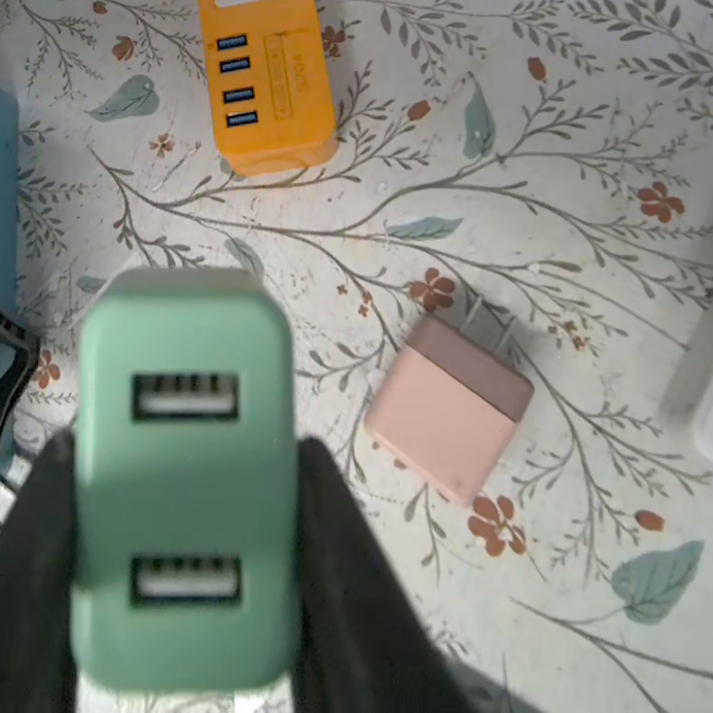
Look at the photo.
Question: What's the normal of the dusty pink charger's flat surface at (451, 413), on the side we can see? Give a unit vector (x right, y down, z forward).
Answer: [-0.01, 0.05, -1.00]

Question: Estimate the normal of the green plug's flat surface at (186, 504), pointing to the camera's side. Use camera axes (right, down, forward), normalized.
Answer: [0.20, 0.17, -0.97]

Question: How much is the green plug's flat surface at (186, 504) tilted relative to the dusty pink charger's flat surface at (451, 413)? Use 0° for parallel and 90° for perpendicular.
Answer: 14 degrees

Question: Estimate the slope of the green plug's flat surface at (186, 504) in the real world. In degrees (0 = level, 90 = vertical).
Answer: 14 degrees

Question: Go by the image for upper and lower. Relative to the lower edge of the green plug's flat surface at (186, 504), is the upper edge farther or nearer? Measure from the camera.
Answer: Nearer

